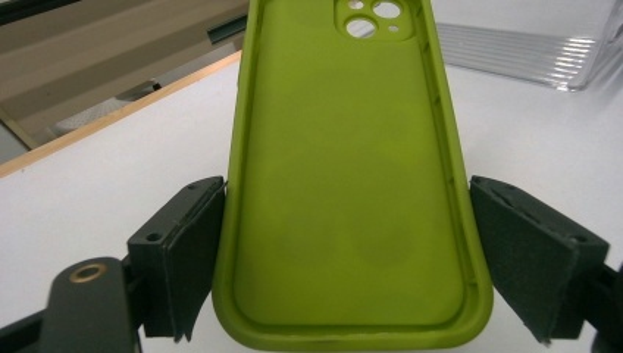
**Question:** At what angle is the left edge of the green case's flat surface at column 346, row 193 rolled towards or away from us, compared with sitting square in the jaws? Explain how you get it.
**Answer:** Normal (right, down, forward): [0.01, -0.39, -0.92]
Line between the fingertips: [1.00, 0.00, 0.00]
Result: 0 degrees.

